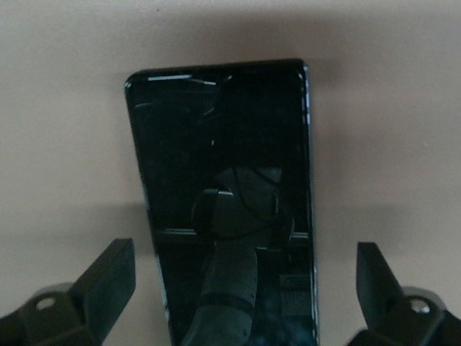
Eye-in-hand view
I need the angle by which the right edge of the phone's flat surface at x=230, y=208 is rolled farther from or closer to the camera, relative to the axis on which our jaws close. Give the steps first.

Normal (right, down, forward): (-0.12, 0.41, -0.91)
Line between the fingertips: (0.99, -0.01, -0.11)
Result: closer to the camera by 1°

